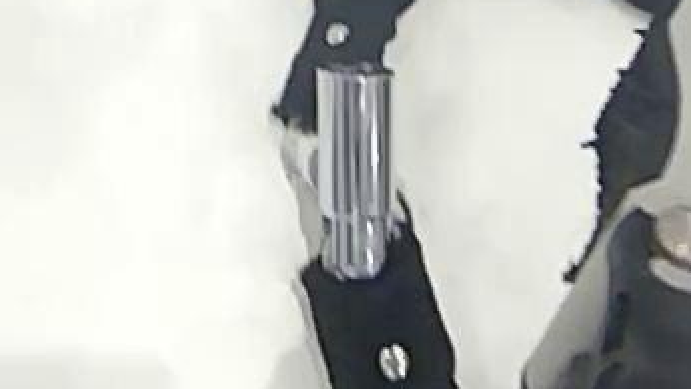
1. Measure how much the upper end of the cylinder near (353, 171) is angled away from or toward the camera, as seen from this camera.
toward the camera by 9 degrees
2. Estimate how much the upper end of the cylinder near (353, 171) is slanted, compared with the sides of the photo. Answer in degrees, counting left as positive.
2
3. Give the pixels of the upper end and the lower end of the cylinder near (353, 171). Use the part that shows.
(349, 67) and (357, 279)
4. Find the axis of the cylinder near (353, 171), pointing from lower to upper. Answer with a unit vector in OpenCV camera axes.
x=-0.02, y=-0.98, z=-0.18
